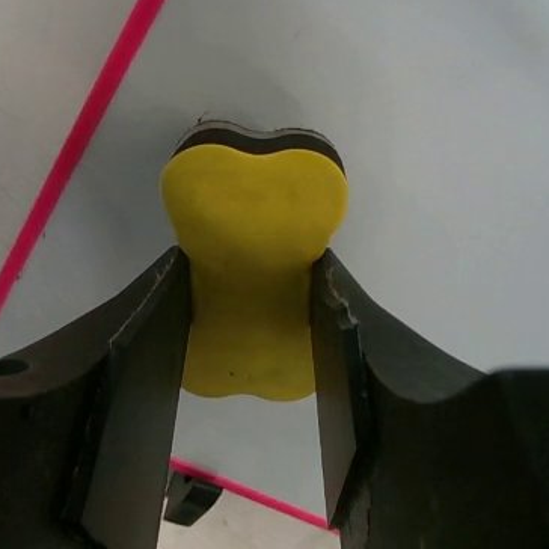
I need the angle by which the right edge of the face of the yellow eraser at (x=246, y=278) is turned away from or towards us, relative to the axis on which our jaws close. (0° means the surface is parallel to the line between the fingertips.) Away from us by 1 degree
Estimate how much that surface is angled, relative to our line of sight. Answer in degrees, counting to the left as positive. 2
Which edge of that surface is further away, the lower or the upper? The lower edge
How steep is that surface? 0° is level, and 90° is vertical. 30 degrees
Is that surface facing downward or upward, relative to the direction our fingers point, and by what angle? Upward by 25 degrees
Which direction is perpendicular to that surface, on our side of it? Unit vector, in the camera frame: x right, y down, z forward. x=0.00, y=0.56, z=-0.83
